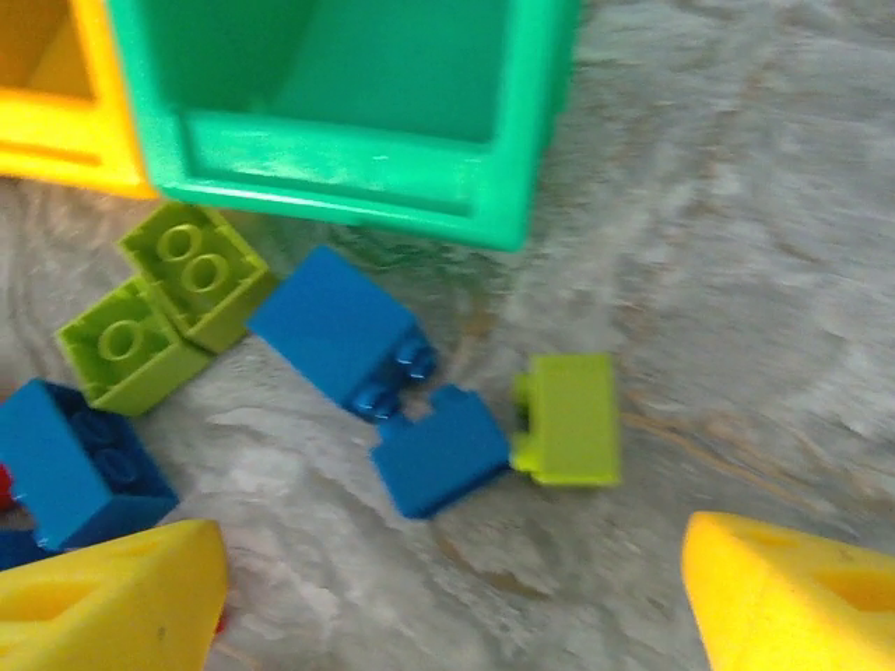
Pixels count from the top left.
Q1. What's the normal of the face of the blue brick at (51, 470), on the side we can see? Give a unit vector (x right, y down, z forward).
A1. x=-0.13, y=-0.32, z=-0.94

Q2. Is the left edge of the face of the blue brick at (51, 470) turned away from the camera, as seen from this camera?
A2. yes

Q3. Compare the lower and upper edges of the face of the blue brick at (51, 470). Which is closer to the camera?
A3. lower

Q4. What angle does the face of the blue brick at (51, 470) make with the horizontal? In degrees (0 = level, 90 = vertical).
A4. 1°

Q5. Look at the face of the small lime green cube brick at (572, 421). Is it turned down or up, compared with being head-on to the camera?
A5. up

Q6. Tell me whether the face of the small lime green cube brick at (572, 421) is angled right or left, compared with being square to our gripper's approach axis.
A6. left

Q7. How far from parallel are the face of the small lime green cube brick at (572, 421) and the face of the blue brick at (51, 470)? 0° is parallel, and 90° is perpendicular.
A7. 1°

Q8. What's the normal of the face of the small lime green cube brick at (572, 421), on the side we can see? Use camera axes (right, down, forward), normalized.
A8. x=-0.14, y=-0.31, z=-0.94

